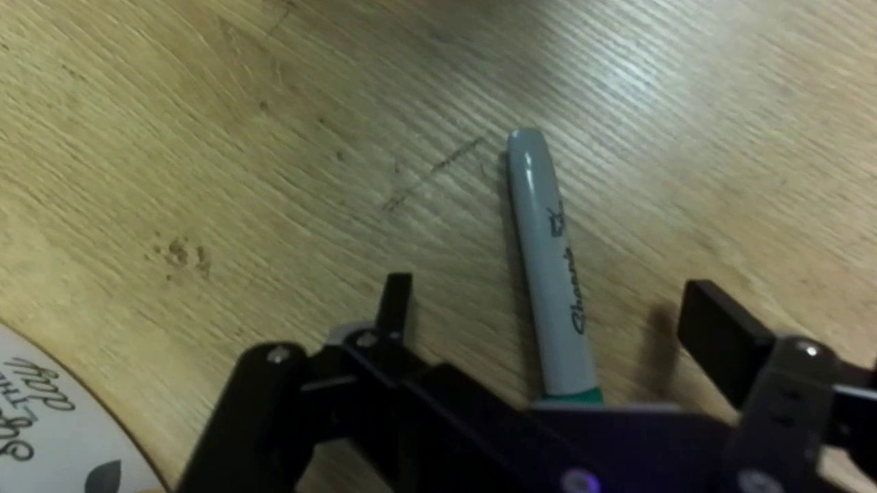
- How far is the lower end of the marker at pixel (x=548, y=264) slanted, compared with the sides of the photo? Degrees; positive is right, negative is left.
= 11
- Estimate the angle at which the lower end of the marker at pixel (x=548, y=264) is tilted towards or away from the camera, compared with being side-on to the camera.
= 4° towards the camera
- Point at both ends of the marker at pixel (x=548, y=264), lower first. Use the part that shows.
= (x=575, y=406) and (x=522, y=128)
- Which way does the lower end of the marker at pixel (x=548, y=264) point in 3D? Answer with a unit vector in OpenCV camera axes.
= [0.16, 0.98, -0.14]
